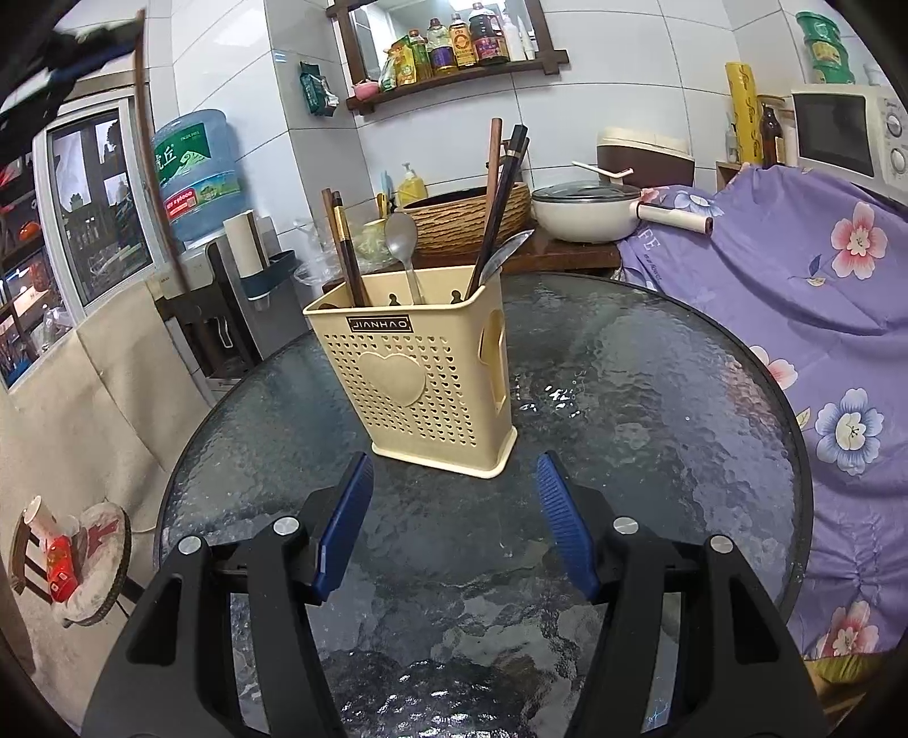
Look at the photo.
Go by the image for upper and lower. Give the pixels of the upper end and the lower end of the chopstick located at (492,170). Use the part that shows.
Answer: (497,117) and (487,224)
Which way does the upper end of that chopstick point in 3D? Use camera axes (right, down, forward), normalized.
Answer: [0.09, -0.93, -0.35]
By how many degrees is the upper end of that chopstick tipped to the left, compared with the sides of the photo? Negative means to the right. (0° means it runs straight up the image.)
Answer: -5
